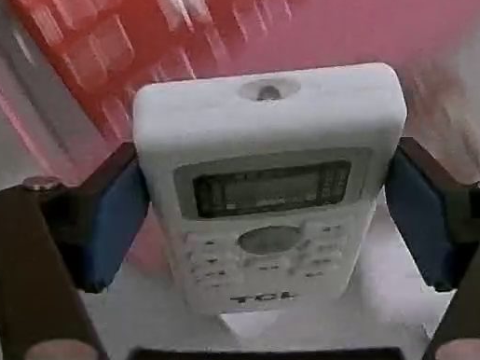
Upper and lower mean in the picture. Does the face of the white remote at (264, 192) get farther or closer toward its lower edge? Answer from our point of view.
farther
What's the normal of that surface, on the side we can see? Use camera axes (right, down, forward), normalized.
(0.07, 0.82, -0.57)
